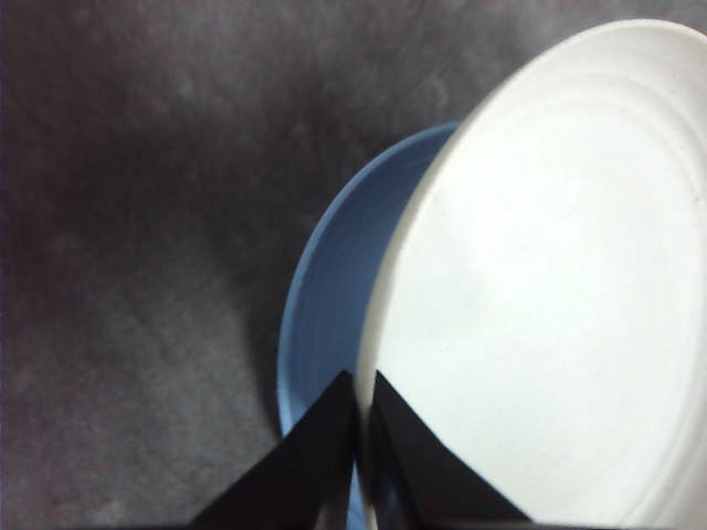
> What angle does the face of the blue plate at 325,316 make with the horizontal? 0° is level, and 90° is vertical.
14°
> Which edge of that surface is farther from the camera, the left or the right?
the right edge
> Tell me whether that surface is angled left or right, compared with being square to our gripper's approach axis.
right
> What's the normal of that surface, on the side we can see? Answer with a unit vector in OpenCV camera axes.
(0.60, 0.00, -0.80)
